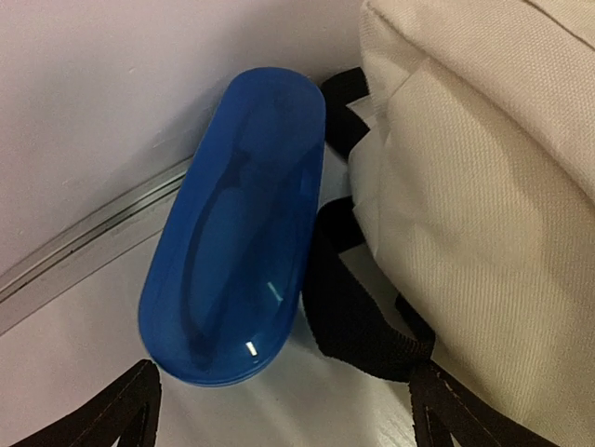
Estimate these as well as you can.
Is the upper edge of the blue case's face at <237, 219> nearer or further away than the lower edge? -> further away
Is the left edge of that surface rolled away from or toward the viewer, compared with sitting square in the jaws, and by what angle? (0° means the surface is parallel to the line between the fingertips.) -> toward the viewer by 3 deg
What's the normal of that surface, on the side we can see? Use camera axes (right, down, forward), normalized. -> x=0.06, y=-0.50, z=-0.86
